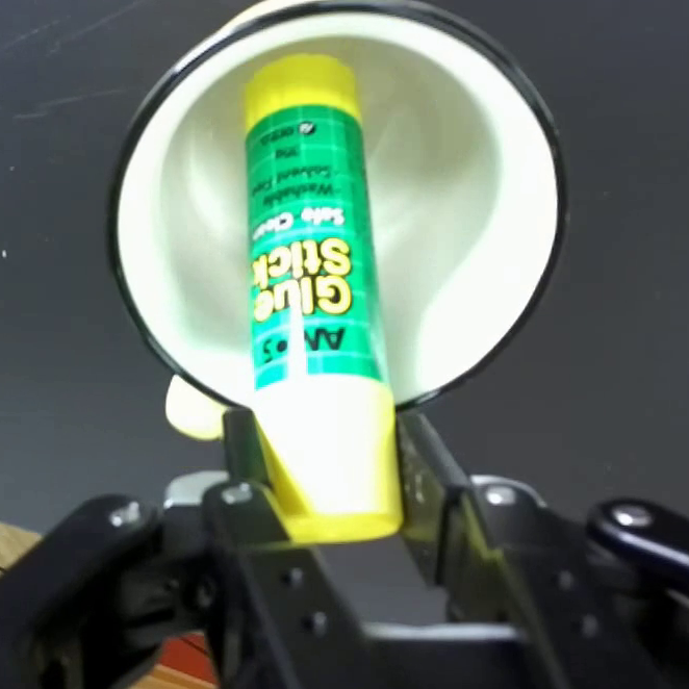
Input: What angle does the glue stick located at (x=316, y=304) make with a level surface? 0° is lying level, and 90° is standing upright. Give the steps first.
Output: Ends: upper (x=298, y=54); lower (x=334, y=541)
Axis, lower to upper (right, down, forward): [-0.08, -0.95, 0.31]
Up: [0.08, 0.50, -0.86]
Result: 48°
